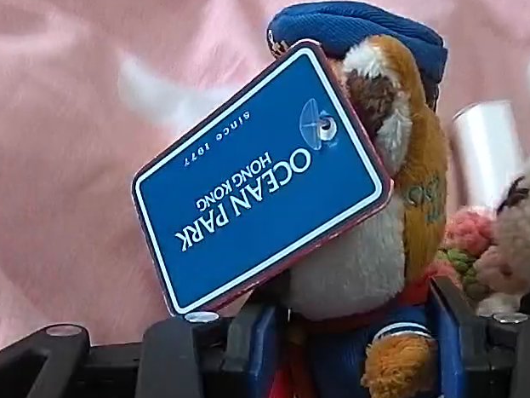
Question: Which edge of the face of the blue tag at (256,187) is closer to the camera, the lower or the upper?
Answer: lower

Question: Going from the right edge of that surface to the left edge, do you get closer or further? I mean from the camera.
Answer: further

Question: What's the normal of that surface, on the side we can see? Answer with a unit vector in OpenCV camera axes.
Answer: x=-0.51, y=-0.16, z=-0.84

